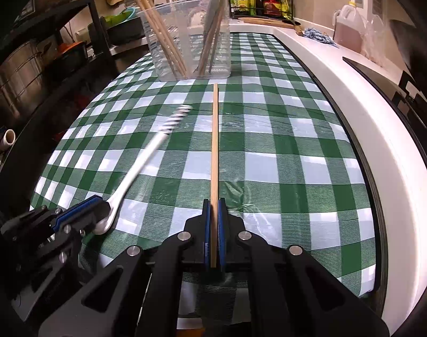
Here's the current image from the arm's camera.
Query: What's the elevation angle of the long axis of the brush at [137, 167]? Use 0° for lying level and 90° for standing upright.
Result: 2°
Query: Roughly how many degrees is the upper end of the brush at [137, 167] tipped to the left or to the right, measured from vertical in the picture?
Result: right by 34°
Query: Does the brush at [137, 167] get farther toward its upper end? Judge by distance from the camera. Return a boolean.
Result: true
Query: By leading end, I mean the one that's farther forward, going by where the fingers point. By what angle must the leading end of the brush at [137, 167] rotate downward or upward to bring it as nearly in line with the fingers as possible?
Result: turn it down by 40°
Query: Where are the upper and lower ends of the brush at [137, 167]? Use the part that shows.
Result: [187, 102] and [97, 237]
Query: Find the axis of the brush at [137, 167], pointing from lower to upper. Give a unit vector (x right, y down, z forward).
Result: [0.34, -0.78, 0.52]
